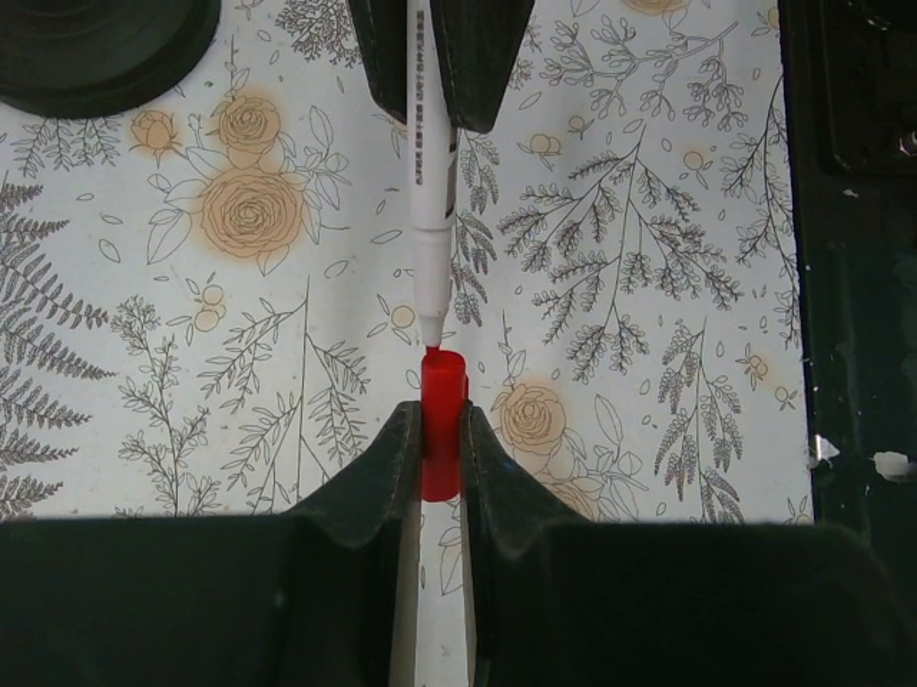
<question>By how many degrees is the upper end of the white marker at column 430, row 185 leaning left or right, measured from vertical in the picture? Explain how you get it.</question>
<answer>Ends: upper column 426, row 0; lower column 434, row 345
Result: 1° left</answer>
